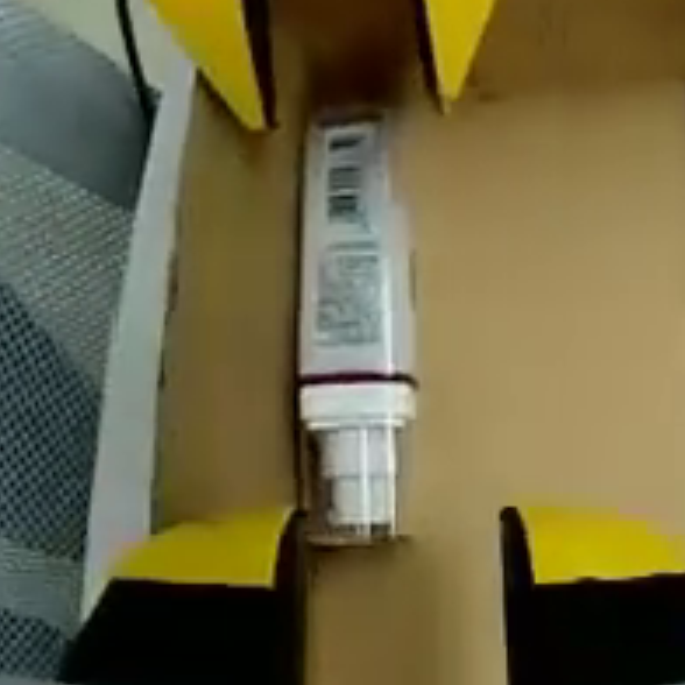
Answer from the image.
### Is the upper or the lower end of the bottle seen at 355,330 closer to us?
the lower end

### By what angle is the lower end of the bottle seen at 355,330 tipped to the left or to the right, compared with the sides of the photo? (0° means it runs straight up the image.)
2° to the right

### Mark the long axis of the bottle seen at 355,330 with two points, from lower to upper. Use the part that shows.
363,543 and 350,116

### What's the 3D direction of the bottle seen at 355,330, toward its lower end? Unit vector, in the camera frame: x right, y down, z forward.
x=0.02, y=0.98, z=-0.20

